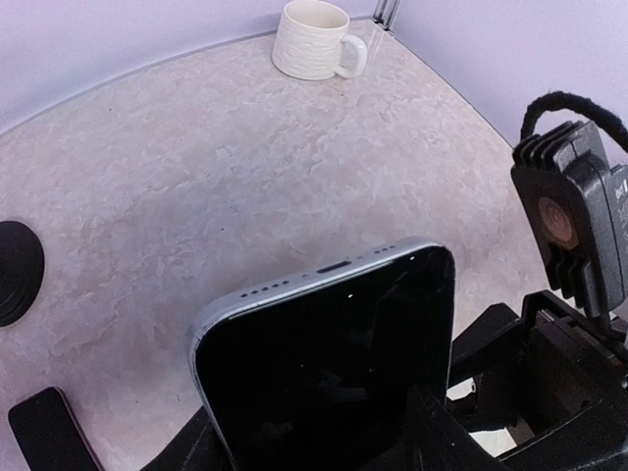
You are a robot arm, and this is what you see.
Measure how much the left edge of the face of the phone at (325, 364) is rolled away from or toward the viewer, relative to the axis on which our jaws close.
toward by 19°

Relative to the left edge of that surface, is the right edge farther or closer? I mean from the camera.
farther

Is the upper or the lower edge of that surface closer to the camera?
upper

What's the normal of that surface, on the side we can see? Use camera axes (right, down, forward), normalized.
x=0.31, y=0.20, z=-0.93

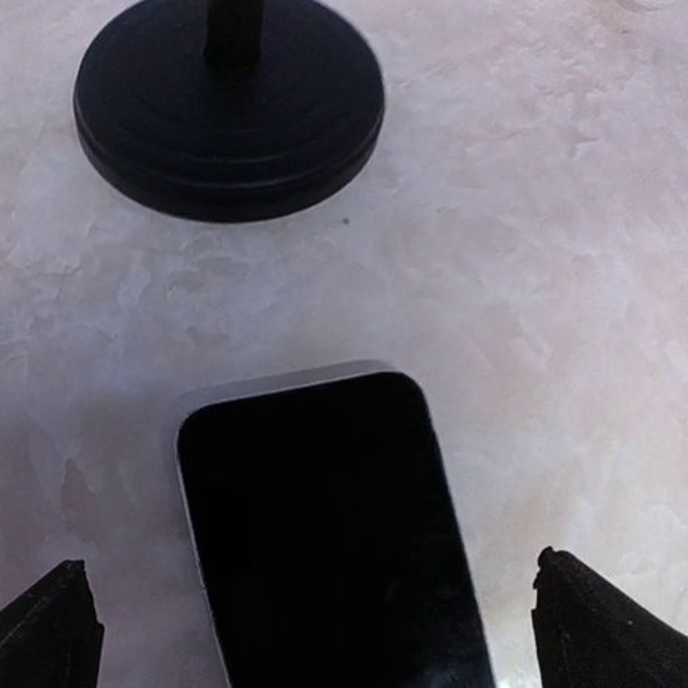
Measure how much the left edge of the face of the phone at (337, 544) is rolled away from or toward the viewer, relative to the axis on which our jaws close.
toward by 10°

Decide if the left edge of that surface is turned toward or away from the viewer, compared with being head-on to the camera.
toward

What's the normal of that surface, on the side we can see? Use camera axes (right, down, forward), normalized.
x=0.22, y=-0.30, z=-0.93

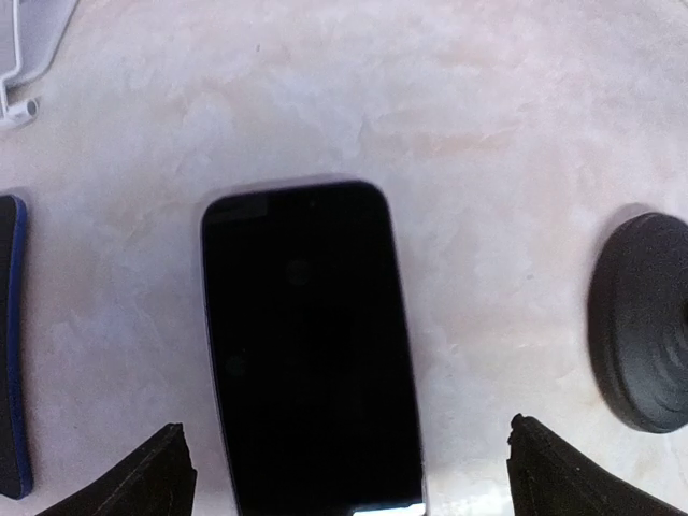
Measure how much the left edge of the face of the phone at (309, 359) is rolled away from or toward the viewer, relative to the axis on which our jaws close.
toward by 4°

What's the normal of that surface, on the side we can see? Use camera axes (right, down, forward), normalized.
x=0.05, y=-0.20, z=-0.98

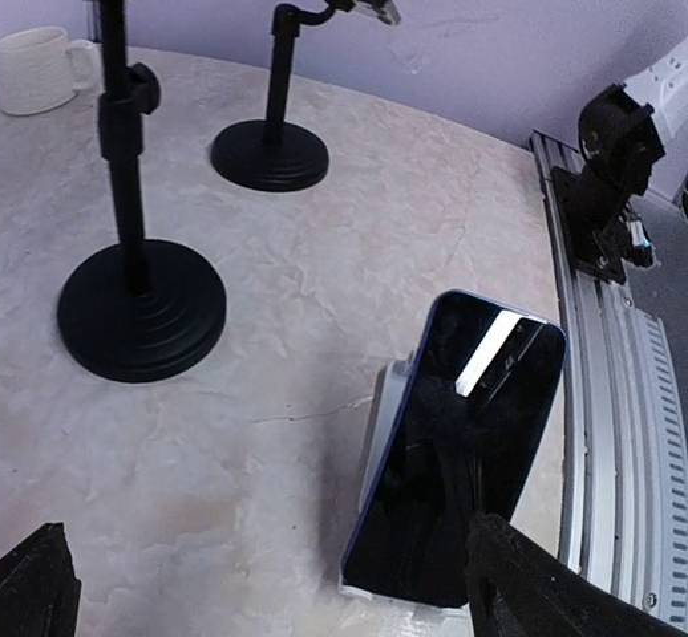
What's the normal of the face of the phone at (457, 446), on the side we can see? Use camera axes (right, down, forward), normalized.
x=0.06, y=-0.04, z=-1.00

